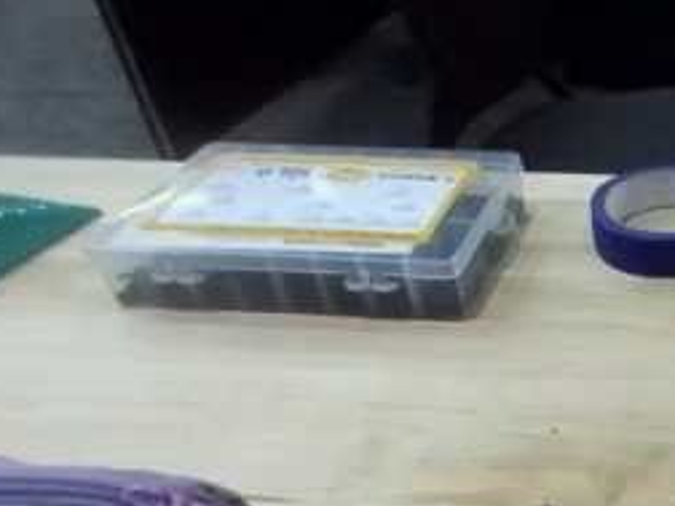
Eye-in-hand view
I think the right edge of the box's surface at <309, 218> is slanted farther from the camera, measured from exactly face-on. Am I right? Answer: no
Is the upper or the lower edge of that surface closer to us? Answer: lower
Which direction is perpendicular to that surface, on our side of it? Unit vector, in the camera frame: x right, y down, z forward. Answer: x=-0.23, y=-0.86, z=-0.46
